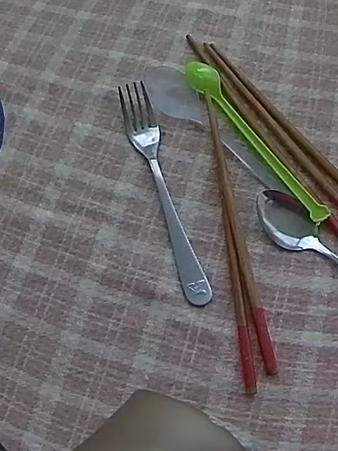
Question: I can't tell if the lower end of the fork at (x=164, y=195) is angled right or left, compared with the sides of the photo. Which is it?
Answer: right

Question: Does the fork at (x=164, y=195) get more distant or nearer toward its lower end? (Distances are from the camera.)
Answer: nearer

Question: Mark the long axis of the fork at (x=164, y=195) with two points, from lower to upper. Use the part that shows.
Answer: (x=202, y=305) and (x=129, y=83)

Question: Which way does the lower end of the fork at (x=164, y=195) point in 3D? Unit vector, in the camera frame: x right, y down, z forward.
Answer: [0.28, 0.90, -0.33]

